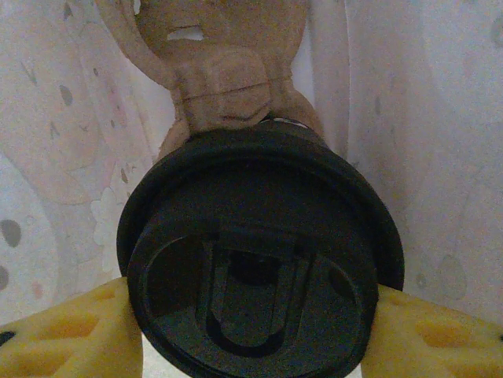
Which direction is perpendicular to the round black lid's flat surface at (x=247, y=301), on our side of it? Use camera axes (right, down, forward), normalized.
(-0.07, 0.35, -0.94)

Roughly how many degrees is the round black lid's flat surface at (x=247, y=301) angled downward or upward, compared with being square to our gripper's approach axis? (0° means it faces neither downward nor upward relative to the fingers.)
upward by 6°

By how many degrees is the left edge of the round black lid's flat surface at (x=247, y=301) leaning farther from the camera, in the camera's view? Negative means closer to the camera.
6

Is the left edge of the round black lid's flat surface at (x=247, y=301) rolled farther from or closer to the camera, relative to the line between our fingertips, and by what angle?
farther from the camera by 4°

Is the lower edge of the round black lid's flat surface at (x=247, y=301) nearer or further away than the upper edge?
further away

